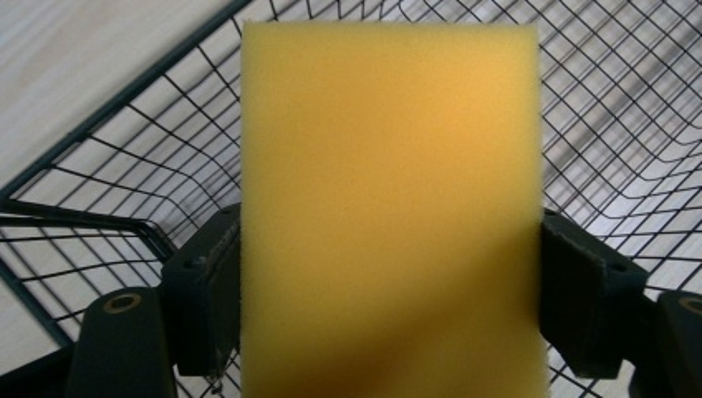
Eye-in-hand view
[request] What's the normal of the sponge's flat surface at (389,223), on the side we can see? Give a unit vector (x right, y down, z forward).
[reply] [0.05, 0.03, -1.00]
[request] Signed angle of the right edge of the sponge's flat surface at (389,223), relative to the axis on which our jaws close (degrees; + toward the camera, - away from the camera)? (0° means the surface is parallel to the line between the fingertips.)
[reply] -3
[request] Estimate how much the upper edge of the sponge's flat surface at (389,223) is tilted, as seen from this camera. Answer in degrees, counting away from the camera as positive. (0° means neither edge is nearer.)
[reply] -5
